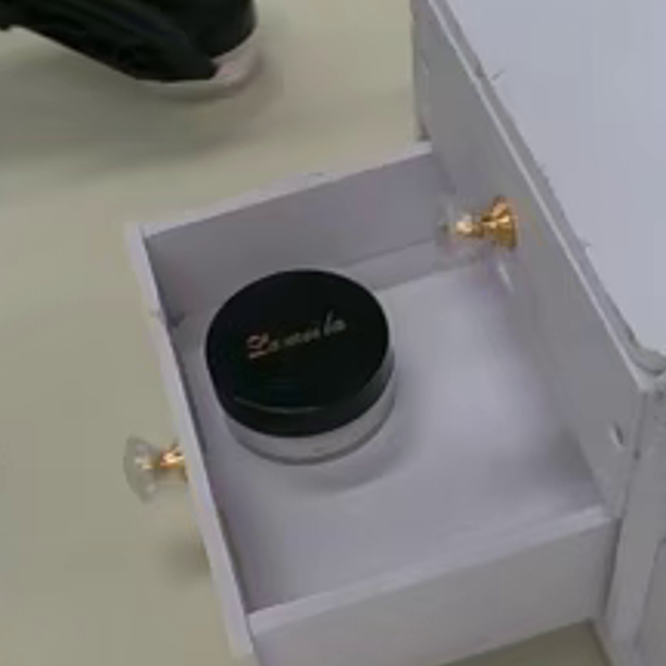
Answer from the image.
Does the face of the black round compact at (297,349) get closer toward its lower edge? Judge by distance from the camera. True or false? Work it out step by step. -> Normal (right, down, forward): [-0.04, -0.58, -0.81]
Result: true
